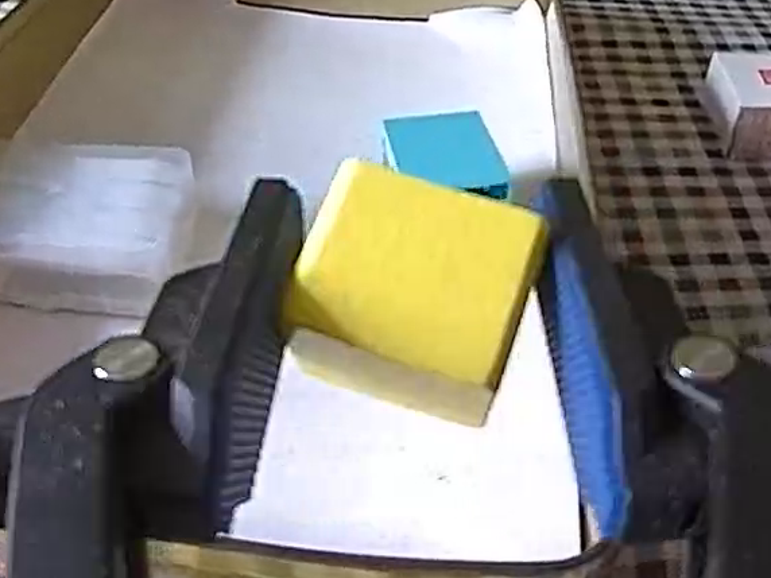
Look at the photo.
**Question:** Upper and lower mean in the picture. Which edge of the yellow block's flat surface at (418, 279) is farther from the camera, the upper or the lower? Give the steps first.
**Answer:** Normal (right, down, forward): x=-0.06, y=-0.31, z=-0.95
Result: upper

